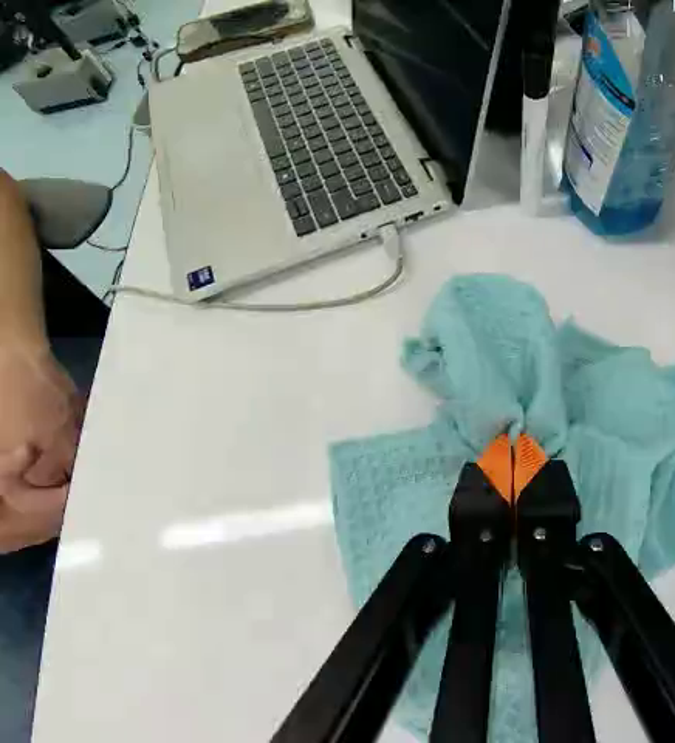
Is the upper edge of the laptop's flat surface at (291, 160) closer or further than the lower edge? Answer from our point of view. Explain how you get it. Normal (right, down, forward): [-0.39, -0.41, -0.82]
Result: Further
